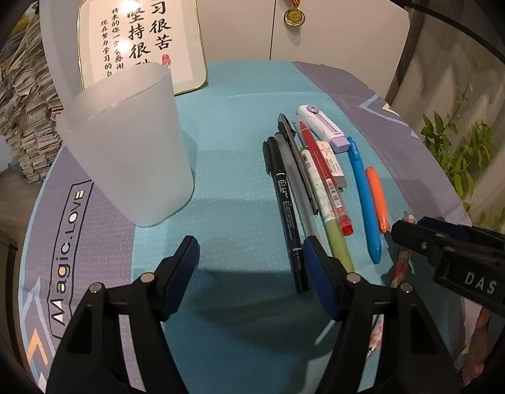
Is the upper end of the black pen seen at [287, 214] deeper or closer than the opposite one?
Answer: deeper
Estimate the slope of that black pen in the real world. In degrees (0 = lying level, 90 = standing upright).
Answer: 1 degree
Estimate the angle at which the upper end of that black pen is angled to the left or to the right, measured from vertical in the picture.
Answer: 13 degrees left
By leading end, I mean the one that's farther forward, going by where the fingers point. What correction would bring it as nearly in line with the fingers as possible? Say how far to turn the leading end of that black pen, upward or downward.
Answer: turn it 41 degrees down
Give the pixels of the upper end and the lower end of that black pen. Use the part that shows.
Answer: [268, 137] and [303, 292]
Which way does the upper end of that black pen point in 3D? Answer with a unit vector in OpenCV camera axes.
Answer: (-0.11, -0.84, 0.53)
